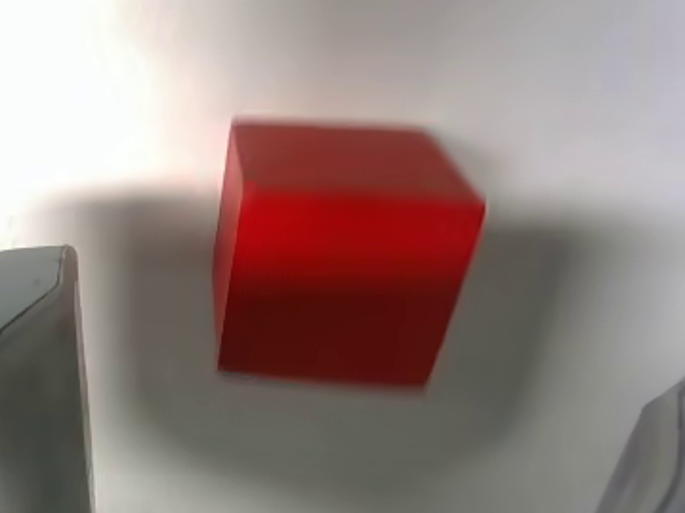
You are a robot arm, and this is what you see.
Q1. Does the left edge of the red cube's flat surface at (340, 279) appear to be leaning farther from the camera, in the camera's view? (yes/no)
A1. No.

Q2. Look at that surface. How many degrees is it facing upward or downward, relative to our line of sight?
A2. Downward by 30°.

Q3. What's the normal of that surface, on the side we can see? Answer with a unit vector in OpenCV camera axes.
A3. x=0.17, y=0.46, z=-0.87

